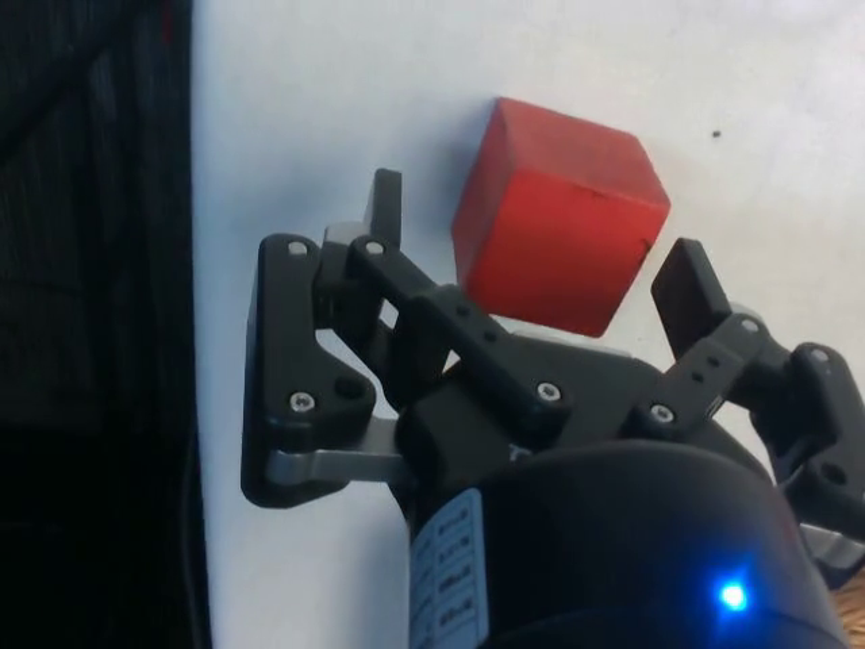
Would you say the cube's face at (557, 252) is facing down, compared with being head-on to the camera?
Yes.

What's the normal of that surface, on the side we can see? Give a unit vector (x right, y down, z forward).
x=0.04, y=0.59, z=-0.81

